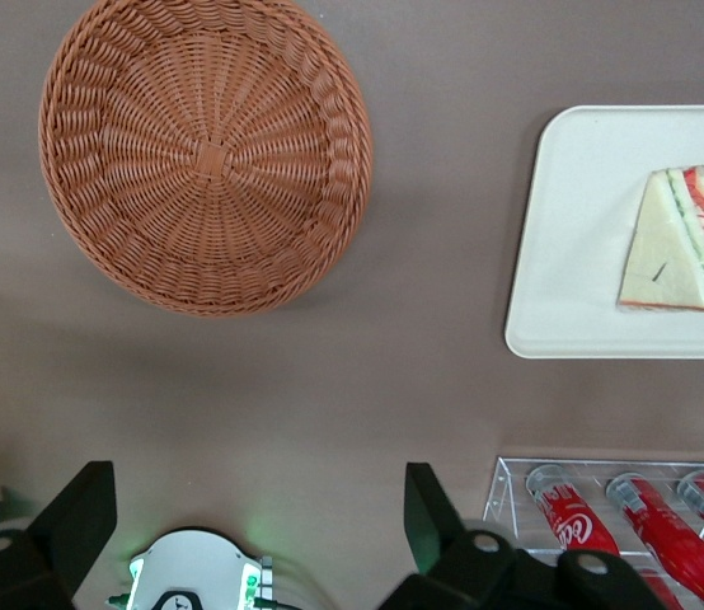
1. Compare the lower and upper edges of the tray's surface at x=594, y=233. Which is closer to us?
Upper.
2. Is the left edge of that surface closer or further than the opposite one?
Closer.
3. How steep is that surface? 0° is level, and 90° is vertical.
0 deg.
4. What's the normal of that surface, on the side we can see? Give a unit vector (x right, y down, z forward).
x=0.08, y=0.40, z=-0.91
